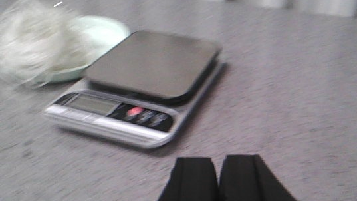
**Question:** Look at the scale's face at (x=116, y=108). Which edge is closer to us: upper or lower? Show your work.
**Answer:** Normal (right, down, forward): (-0.08, -0.73, -0.67)
Result: Lower.

